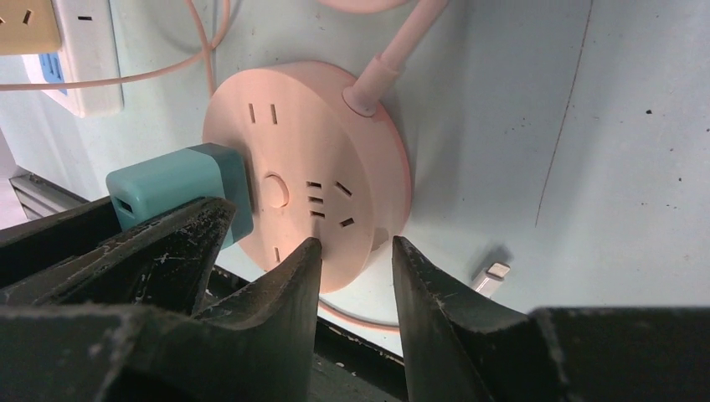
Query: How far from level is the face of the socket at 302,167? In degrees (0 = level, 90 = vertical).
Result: 1°.
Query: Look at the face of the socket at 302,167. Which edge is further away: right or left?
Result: The left edge.
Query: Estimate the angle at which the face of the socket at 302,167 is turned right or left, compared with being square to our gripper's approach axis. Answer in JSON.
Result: {"direction": "left", "degrees": 37}
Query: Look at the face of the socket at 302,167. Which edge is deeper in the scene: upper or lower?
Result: The lower edge.
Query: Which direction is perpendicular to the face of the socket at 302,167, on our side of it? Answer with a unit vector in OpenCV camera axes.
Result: (-0.57, 0.35, -0.75)
